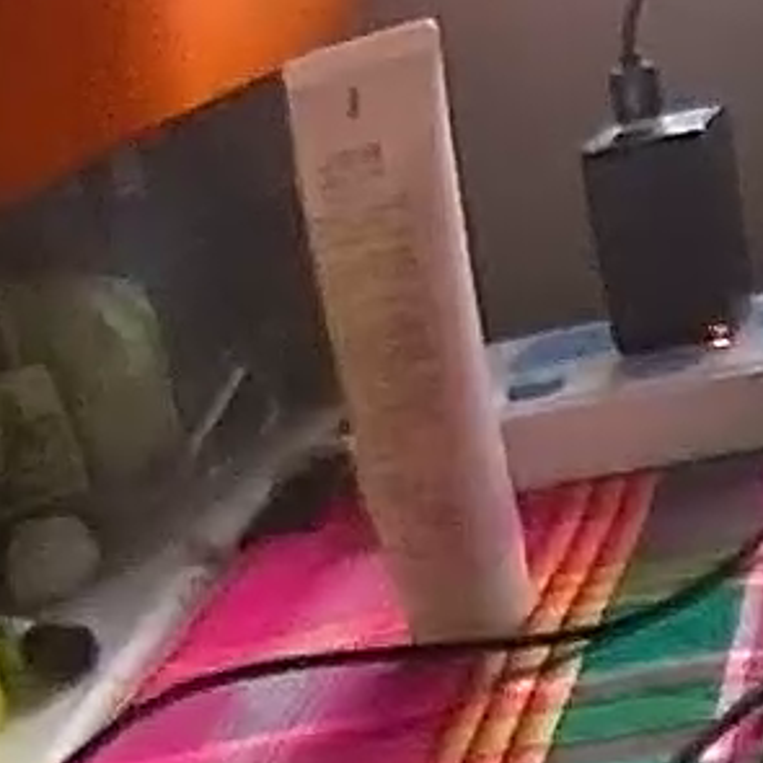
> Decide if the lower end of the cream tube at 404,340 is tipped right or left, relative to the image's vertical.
right
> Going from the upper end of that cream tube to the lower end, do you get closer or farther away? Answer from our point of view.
farther away
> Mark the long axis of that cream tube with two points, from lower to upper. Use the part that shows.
465,644 and 365,35
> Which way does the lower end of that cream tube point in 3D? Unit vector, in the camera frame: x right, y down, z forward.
(0.23, 0.96, 0.17)
